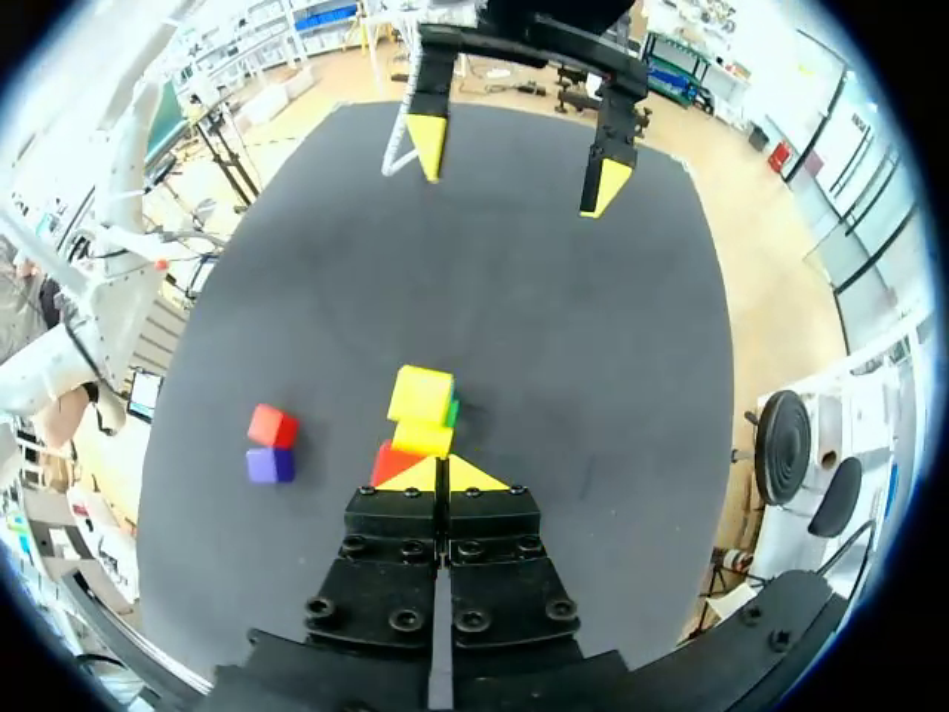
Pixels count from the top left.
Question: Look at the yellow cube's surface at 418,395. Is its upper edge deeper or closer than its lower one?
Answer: Deeper

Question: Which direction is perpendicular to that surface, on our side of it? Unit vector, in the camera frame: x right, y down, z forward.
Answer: [0.01, -0.32, -0.95]

